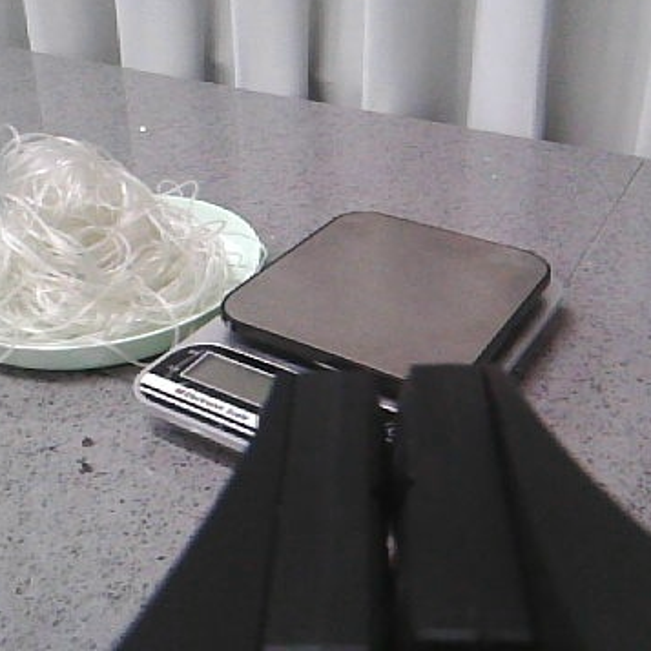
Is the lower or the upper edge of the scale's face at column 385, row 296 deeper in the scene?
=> Upper
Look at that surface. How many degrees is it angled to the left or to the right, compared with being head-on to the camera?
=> 0 degrees
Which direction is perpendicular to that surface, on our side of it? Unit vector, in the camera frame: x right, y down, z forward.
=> [-0.03, -0.83, -0.55]
